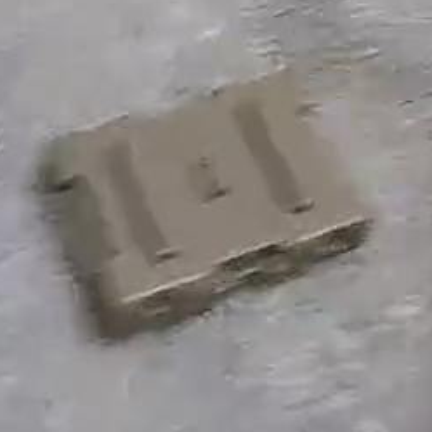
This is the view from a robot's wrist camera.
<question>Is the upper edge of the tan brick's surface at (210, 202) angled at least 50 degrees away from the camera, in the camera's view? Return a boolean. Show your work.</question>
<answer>Normal (right, down, forward): (-0.03, -0.51, -0.86)
Result: false</answer>
